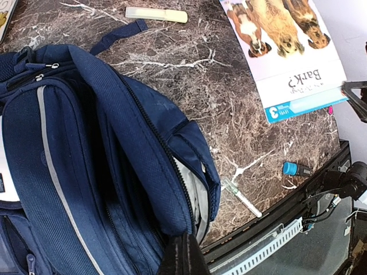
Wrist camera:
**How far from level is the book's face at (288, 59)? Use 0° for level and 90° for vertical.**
36 degrees

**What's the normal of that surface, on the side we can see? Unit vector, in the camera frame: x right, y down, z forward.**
x=-0.28, y=0.05, z=-0.96

